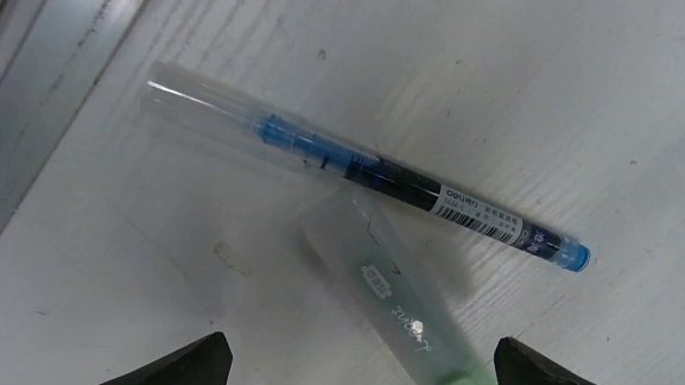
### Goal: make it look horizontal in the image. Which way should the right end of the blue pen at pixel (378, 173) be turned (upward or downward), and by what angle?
turn it up by 23°

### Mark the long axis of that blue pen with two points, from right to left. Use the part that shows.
(588, 263) and (149, 77)

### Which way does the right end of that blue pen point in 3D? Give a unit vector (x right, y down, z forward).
x=0.93, y=0.36, z=0.06

